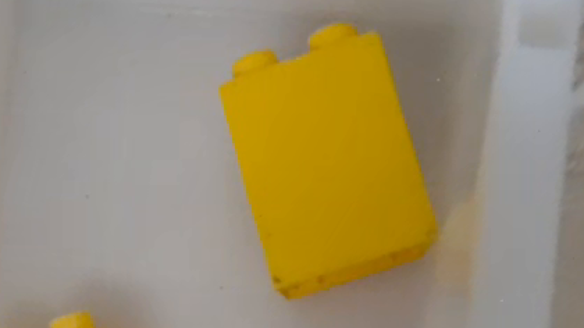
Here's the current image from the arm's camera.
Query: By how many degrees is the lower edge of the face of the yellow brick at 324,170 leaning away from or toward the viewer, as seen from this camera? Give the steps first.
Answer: Normal (right, down, forward): [-0.08, -0.15, -0.99]
Result: Toward by 8 degrees.
